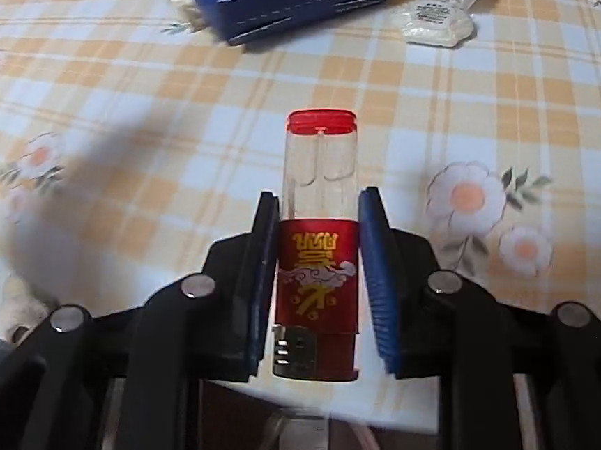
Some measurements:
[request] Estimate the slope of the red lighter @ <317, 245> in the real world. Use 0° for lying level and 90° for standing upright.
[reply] 8°
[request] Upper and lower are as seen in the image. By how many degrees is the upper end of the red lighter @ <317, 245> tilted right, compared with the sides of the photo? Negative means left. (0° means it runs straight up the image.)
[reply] 2
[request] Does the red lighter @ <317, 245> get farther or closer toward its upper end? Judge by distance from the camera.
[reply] Farther
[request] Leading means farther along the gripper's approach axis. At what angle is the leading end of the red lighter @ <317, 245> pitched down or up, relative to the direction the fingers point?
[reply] Up by 43°
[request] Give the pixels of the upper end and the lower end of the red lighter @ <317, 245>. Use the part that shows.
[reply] <322, 109> and <312, 380>
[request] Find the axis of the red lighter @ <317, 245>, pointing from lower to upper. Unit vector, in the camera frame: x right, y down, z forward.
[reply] x=0.05, y=-0.96, z=0.26
